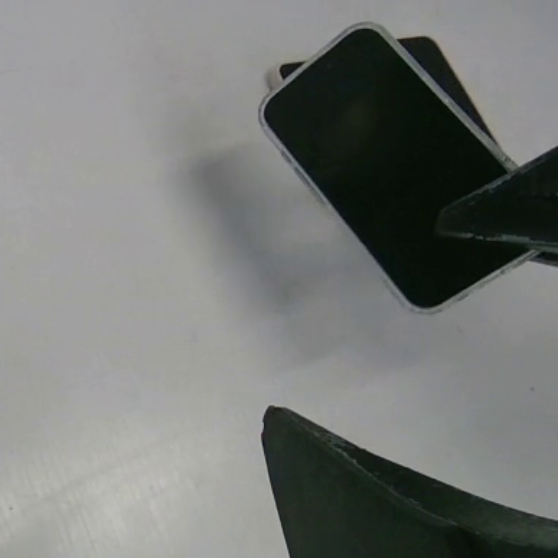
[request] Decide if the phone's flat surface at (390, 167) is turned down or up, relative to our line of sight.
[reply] up
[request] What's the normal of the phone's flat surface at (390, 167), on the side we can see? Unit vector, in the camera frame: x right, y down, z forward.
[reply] [-0.13, -0.16, -0.98]
